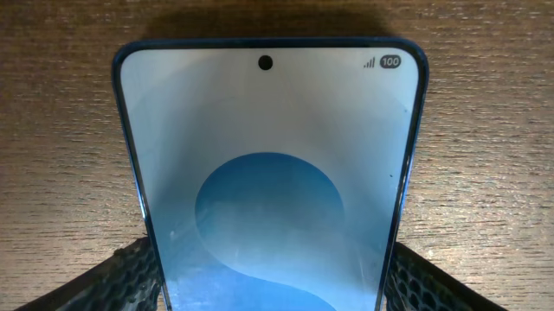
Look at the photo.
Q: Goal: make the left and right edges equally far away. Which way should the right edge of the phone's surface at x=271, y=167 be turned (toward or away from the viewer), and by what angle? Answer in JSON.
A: {"turn": "away", "degrees": 4}
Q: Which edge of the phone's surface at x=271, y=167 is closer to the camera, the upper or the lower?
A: upper
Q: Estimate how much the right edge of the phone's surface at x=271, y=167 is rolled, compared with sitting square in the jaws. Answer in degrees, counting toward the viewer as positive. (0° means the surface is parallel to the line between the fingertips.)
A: 2
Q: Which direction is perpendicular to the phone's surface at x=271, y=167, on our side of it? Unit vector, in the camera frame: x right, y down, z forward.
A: x=-0.04, y=0.41, z=-0.91
